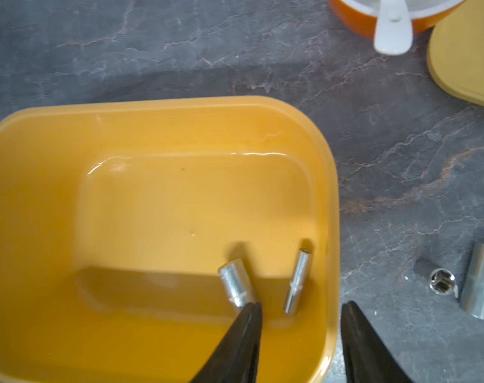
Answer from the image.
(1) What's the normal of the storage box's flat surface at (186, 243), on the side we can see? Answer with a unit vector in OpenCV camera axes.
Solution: (-0.37, -0.05, -0.93)
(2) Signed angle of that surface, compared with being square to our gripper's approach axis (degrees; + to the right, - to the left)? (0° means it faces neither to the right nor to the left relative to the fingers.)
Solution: -7
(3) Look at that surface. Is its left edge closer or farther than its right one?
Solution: farther
